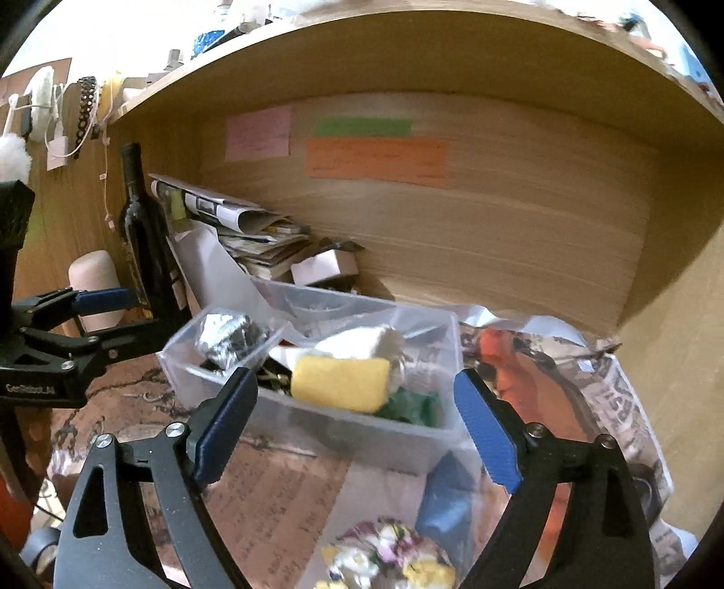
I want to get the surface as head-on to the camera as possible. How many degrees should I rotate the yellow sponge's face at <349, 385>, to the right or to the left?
turn it 13 degrees right

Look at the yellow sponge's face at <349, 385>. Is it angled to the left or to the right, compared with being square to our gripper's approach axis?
left

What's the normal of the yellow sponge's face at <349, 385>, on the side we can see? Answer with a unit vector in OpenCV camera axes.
[-0.18, -0.07, -0.98]

